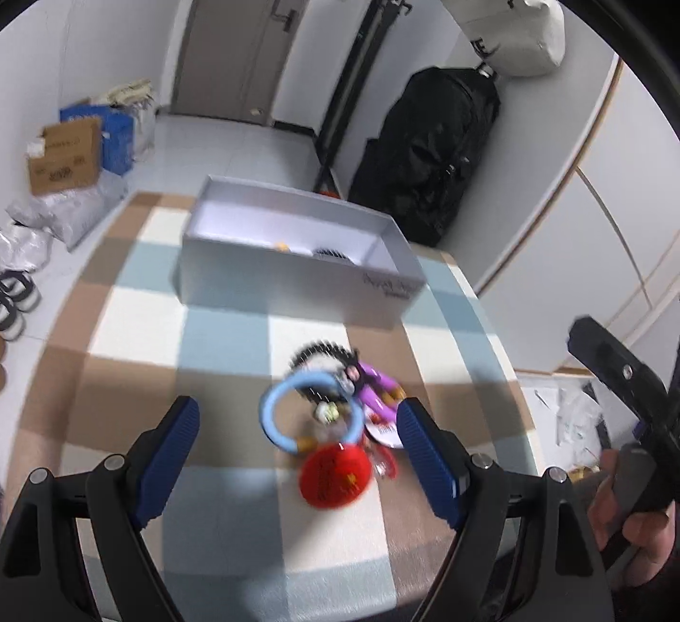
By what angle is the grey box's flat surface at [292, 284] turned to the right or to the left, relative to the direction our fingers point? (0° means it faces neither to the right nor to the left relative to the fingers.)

5° to the right

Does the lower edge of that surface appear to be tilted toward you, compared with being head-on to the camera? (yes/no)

no

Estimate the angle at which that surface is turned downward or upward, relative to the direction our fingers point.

36° downward

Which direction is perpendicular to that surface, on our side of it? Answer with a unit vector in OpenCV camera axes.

[0.17, 0.75, -0.65]

